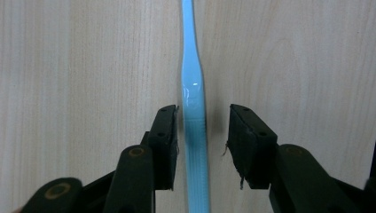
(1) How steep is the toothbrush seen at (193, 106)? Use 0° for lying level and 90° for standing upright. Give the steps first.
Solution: Ends: upper (187, 0); lower (199, 212)
Axis, lower to upper (right, down, forward): [-0.06, -0.99, -0.11]
Up: [-0.03, 0.10, -0.99]
Result: 0°
